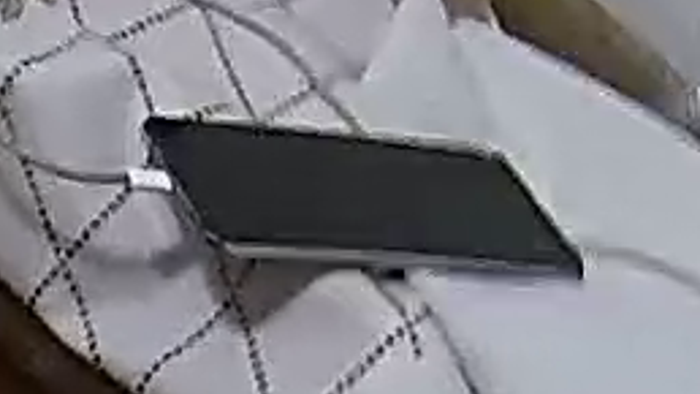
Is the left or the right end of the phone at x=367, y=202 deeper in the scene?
Right.
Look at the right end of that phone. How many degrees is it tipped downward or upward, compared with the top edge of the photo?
Down by 6°.
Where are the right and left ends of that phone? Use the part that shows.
x=584, y=231 and x=147, y=182
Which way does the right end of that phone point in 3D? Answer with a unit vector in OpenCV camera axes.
x=0.90, y=0.05, z=0.44
